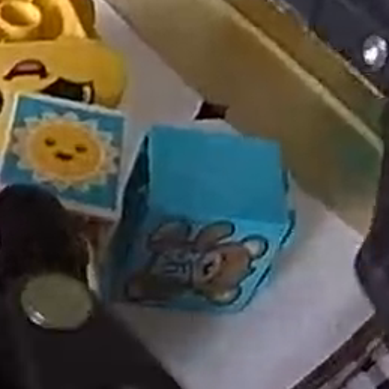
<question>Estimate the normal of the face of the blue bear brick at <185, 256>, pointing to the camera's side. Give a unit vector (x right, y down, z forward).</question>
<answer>[0.09, 0.68, -0.73]</answer>
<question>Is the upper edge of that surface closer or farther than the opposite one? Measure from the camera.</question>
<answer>Closer.</answer>
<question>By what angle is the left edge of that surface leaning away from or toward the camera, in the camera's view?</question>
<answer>Toward the camera by 6 deg.</answer>
